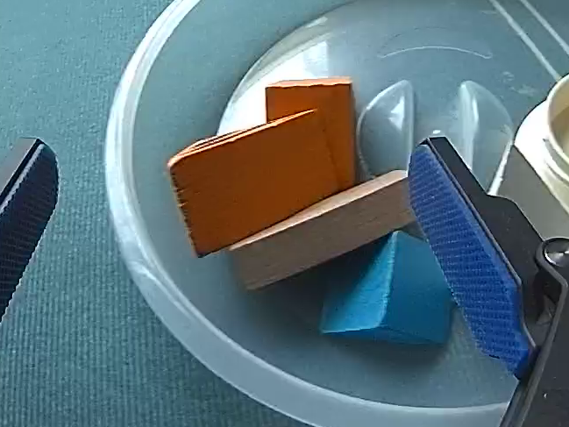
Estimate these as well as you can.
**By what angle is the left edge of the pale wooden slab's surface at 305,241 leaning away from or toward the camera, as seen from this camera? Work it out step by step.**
Normal (right, down, forward): x=0.07, y=0.08, z=-0.99
Result: Toward by 6 degrees

